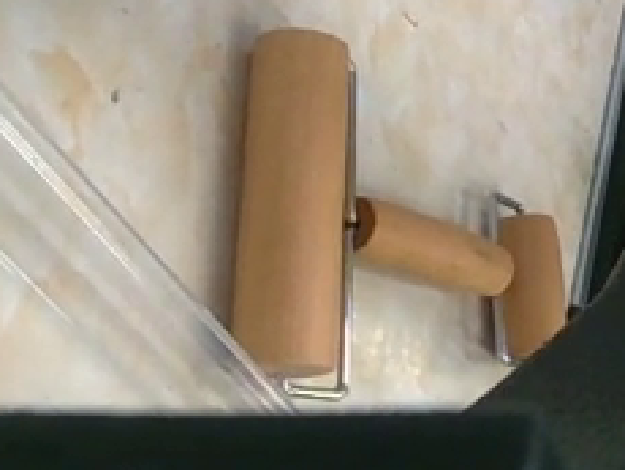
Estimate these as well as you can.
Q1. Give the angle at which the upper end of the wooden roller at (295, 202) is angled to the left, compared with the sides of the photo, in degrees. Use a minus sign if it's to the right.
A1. -2

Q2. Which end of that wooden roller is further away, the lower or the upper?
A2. upper

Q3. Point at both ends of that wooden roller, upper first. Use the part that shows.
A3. (301, 30) and (289, 378)

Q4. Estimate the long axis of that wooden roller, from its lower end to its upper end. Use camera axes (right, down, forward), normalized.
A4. (0.01, -0.97, 0.24)

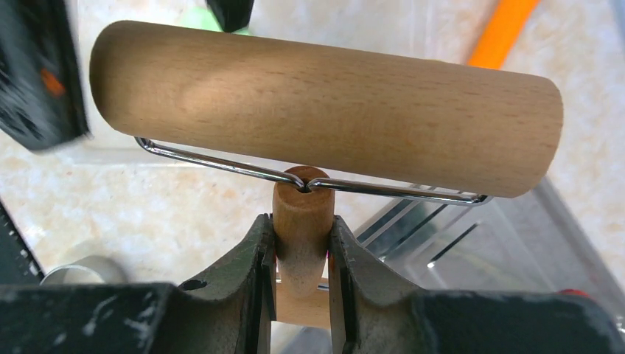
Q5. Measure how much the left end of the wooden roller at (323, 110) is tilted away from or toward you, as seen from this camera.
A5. away by 5 degrees

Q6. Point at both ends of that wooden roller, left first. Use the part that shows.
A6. (89, 75) and (557, 148)

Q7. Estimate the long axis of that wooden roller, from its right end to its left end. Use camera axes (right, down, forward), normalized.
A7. (-0.98, -0.17, 0.06)

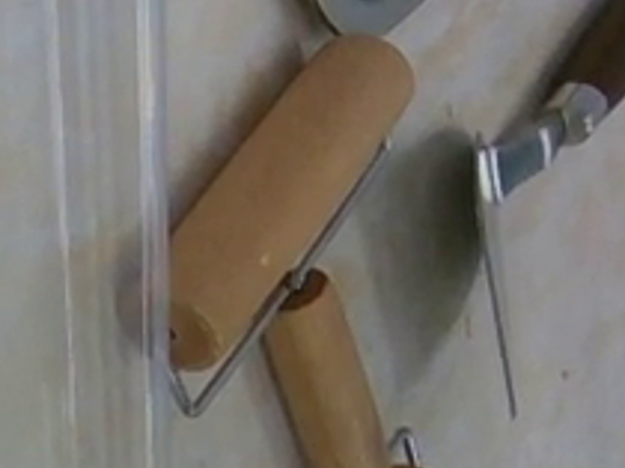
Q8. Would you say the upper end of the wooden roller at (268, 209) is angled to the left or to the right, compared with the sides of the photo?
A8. right

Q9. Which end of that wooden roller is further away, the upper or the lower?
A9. upper

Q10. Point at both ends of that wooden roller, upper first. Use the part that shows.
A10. (378, 38) and (169, 362)

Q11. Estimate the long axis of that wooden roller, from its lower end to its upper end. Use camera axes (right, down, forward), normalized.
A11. (0.38, -0.68, 0.63)

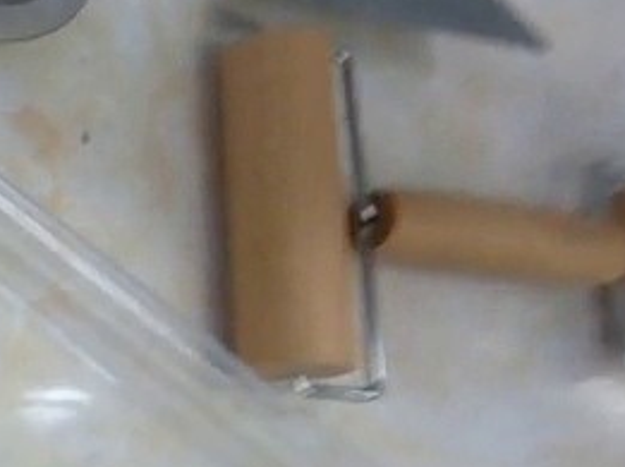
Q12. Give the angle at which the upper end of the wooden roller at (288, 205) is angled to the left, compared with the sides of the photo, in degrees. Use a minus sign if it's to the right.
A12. 3

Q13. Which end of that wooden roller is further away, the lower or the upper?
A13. upper

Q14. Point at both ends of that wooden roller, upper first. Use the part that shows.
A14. (279, 29) and (296, 378)

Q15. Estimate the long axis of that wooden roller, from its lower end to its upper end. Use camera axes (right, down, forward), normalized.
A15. (-0.06, -0.96, 0.28)

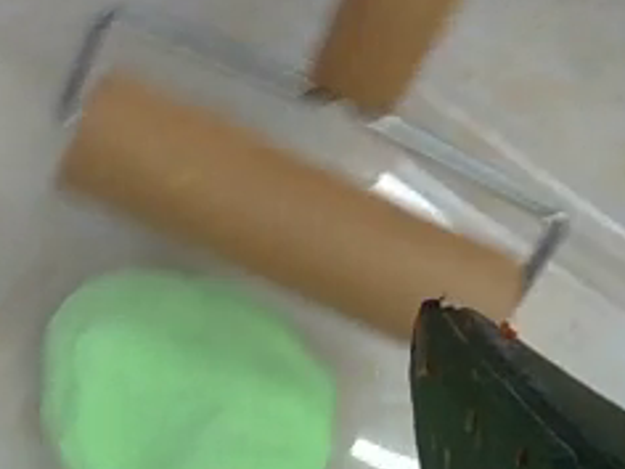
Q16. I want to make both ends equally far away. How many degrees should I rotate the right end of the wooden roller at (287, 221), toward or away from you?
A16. 0 degrees

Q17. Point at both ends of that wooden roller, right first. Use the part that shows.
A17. (509, 321) and (73, 124)

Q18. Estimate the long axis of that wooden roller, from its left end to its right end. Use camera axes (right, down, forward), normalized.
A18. (0.91, 0.41, 0.03)

